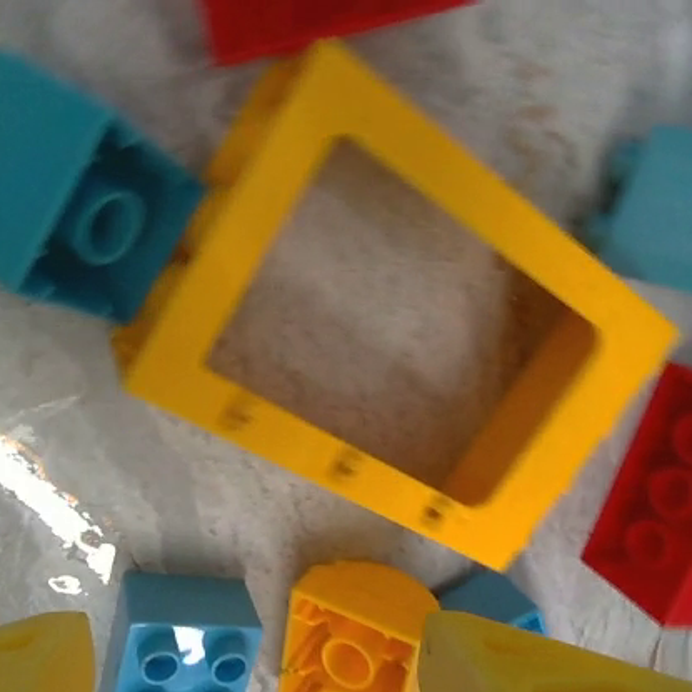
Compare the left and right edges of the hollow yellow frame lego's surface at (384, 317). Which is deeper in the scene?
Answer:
the right edge
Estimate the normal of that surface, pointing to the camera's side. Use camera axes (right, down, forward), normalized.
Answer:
x=0.37, y=0.27, z=-0.89
